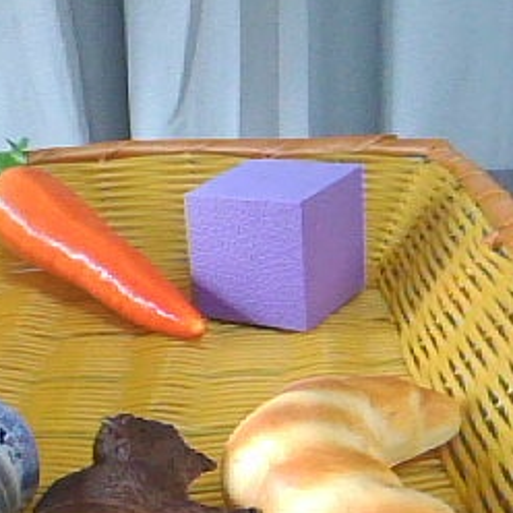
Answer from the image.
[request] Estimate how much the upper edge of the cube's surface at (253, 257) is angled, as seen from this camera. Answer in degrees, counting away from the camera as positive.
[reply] -21
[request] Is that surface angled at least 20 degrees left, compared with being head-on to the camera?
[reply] yes
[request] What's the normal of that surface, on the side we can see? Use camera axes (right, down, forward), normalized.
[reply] x=-0.45, y=0.31, z=-0.84
